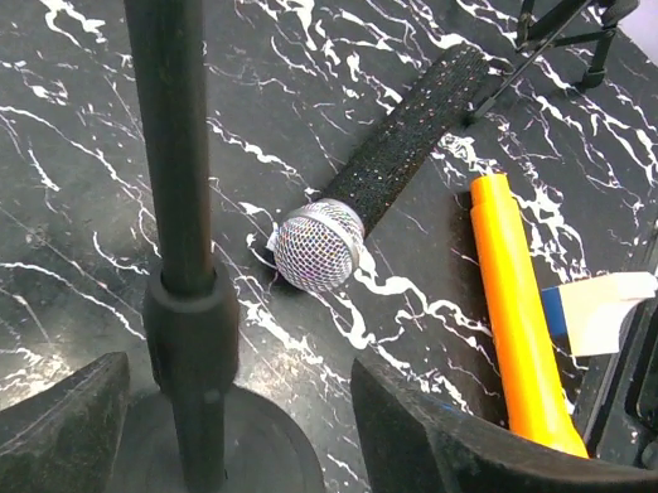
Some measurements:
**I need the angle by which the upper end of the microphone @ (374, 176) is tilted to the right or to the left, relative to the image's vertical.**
right by 38 degrees

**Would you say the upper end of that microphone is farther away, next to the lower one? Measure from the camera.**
yes

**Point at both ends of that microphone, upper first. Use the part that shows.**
(476, 48) and (290, 282)

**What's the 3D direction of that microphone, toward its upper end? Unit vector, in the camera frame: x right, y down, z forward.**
(0.48, -0.62, 0.63)

